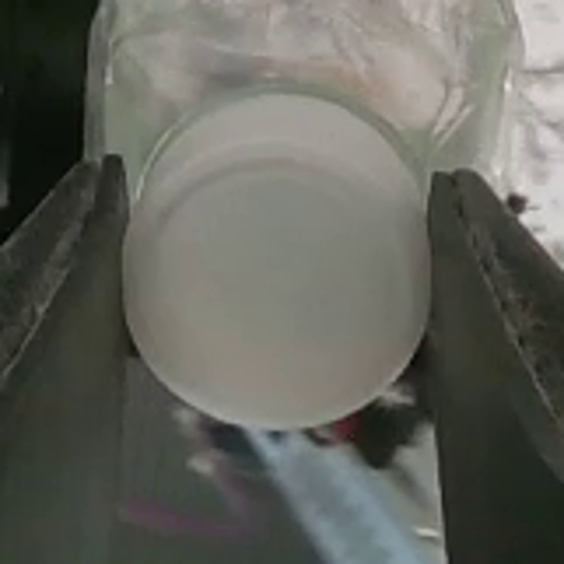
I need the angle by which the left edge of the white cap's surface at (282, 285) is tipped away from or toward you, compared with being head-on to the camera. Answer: Toward by 4°
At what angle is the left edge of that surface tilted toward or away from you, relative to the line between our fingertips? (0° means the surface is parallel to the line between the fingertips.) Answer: Toward by 5°
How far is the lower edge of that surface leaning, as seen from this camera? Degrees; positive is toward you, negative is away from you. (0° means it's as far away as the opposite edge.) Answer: -12
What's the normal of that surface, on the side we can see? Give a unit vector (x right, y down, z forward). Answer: (0.07, 0.21, -0.97)
